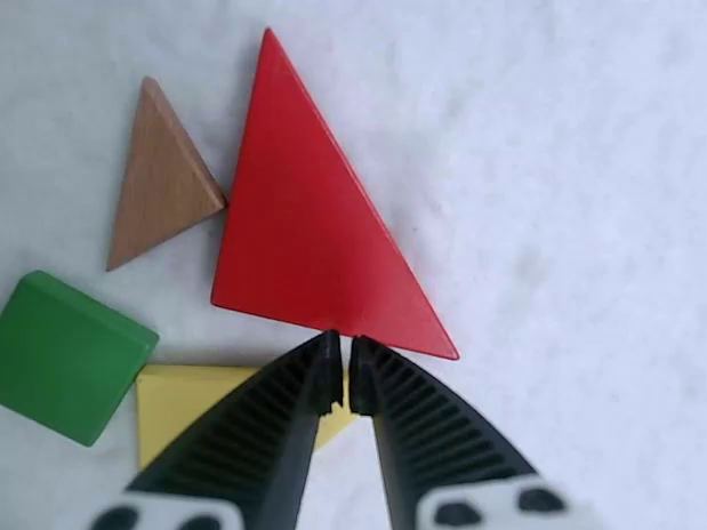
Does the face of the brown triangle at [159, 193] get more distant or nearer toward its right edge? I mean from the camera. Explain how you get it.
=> Normal (right, down, forward): (-0.09, 0.19, -0.98)
Result: nearer
